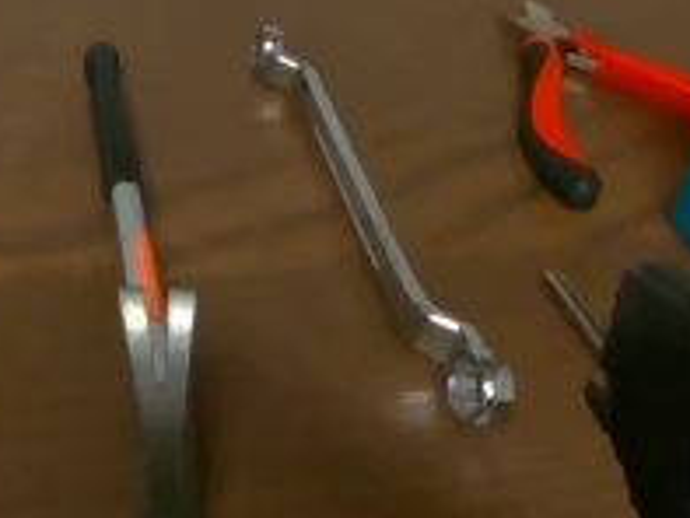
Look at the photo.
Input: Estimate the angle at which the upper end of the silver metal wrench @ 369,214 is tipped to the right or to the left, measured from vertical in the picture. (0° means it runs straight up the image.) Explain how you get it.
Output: Ends: upper 268,23; lower 481,429
Result: To the left by 28 deg.
